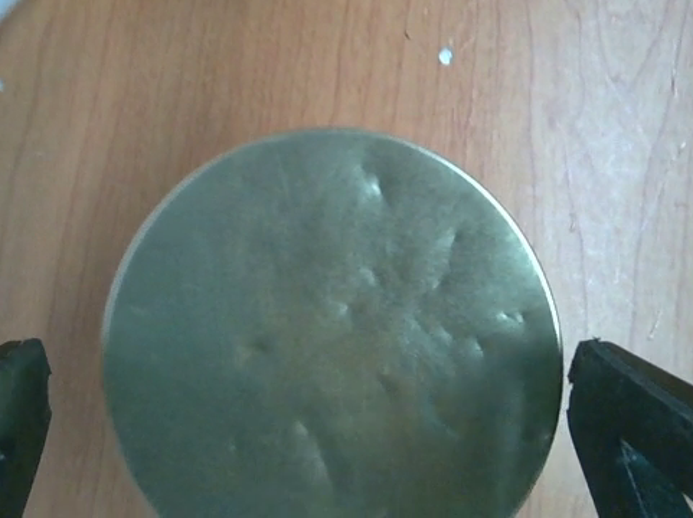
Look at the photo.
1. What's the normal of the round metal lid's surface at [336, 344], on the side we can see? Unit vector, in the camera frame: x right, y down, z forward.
[0.05, 0.00, -1.00]
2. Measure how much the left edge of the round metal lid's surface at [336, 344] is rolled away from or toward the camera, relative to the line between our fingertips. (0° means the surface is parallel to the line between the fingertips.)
1 deg away
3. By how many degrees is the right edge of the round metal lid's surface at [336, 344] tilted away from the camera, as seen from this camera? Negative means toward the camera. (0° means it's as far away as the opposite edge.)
2
